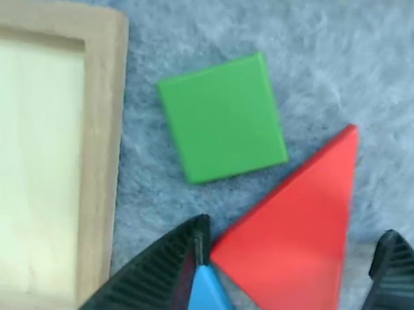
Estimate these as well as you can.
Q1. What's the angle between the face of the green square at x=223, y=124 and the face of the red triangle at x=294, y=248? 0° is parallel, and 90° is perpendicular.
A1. 1 degree

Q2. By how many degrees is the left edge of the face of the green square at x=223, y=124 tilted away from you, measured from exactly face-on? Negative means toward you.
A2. 4

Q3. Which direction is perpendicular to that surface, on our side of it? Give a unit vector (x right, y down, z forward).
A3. [-0.13, 0.23, -0.97]

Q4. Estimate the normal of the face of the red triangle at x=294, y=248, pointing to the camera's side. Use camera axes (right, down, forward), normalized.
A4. [-0.14, 0.23, -0.96]

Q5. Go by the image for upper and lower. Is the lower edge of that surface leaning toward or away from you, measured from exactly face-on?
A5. away from me

